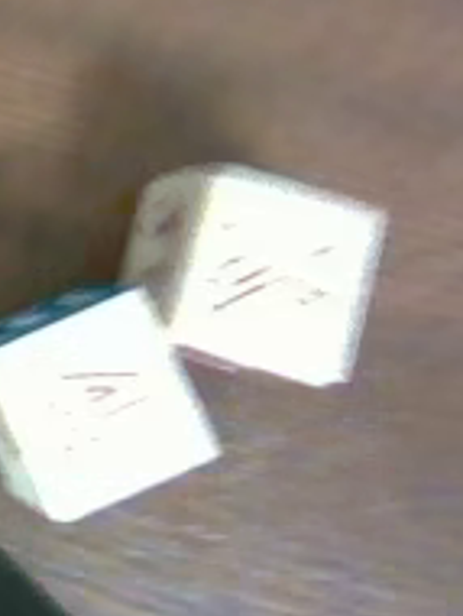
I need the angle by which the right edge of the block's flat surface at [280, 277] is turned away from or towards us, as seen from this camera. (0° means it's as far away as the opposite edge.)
Away from us by 26 deg.
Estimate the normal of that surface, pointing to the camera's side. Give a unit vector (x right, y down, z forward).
(0.41, -0.01, -0.91)
